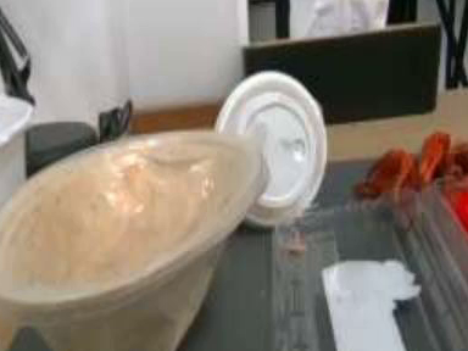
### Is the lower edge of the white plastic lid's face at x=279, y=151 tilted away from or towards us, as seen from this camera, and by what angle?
towards us by 5 deg

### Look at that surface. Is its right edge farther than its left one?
yes

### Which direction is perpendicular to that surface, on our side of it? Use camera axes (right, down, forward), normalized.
[0.19, -0.06, -0.98]

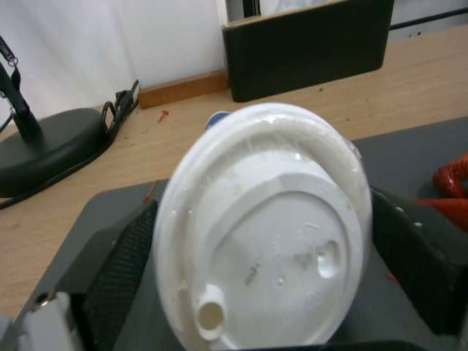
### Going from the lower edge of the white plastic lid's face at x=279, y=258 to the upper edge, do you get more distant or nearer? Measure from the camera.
nearer

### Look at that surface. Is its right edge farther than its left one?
yes

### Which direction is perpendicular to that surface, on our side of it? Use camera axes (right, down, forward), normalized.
[0.18, 0.26, -0.95]

